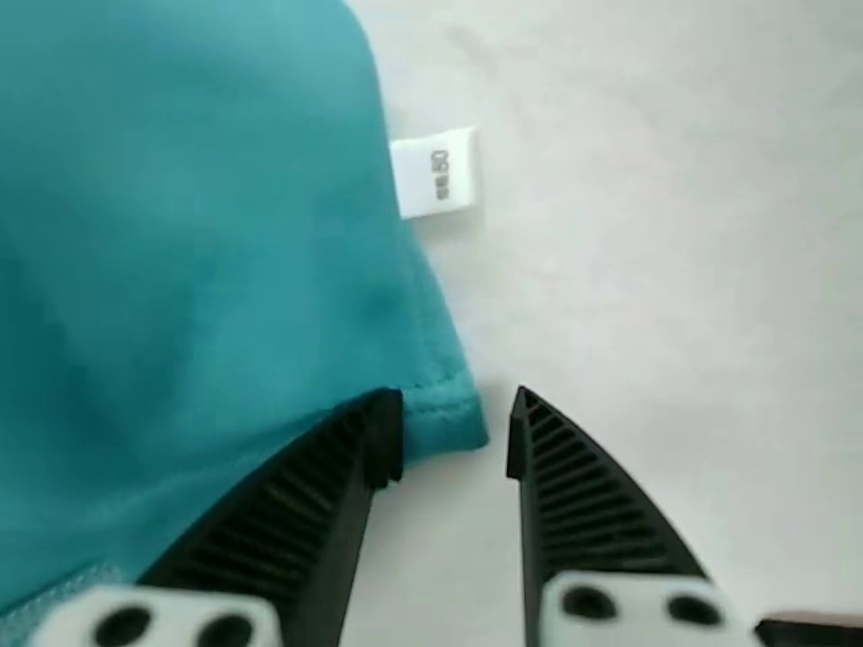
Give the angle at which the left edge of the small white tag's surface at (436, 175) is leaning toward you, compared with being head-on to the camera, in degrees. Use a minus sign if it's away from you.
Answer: -2
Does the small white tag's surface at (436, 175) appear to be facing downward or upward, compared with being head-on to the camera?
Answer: Downward.
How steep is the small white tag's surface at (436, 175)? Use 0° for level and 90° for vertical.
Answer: 1 deg.
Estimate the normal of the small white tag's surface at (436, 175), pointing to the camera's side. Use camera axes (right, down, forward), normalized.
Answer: (-0.05, 0.38, -0.92)
